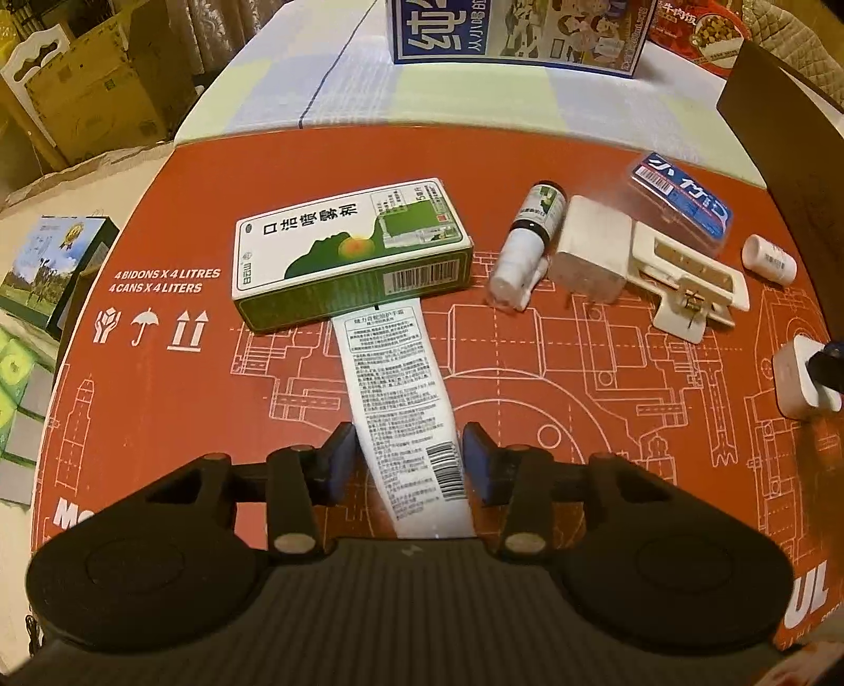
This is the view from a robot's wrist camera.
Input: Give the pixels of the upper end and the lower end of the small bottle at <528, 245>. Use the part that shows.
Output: <555, 183> and <499, 306>
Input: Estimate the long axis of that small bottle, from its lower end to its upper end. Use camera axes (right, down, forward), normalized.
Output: [0.47, -0.84, 0.27]
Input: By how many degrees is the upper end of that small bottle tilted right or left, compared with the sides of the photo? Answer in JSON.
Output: {"direction": "right", "degrees": 24}
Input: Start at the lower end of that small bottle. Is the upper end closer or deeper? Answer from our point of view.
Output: deeper
